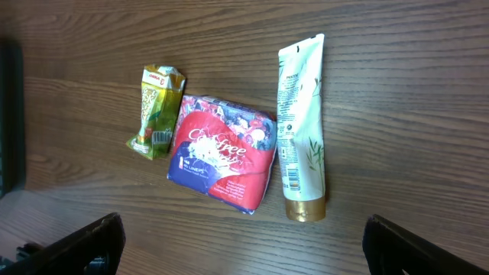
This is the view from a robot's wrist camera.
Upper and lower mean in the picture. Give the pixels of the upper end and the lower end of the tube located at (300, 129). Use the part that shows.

(299, 36) and (301, 221)

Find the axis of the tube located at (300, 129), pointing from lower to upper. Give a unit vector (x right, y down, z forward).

[-0.01, -1.00, 0.00]

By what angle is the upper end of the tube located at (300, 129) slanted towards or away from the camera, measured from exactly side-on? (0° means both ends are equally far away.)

2 degrees away from the camera

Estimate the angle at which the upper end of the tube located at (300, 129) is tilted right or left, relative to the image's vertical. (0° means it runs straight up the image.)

1 degree left

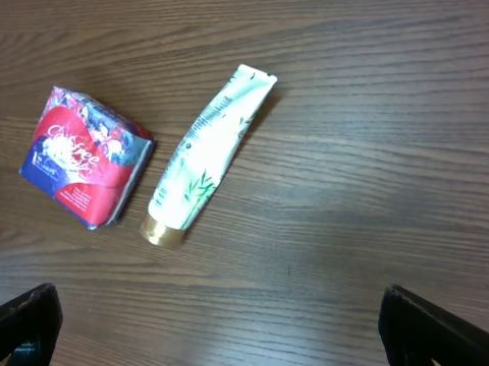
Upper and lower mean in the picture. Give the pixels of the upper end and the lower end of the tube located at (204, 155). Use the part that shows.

(257, 65) and (152, 243)

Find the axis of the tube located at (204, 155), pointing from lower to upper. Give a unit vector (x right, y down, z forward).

[0.52, -0.84, -0.13]

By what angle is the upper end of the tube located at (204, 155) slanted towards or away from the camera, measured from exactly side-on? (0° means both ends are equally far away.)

8 degrees towards the camera

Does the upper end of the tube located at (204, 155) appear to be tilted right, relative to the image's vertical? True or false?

true

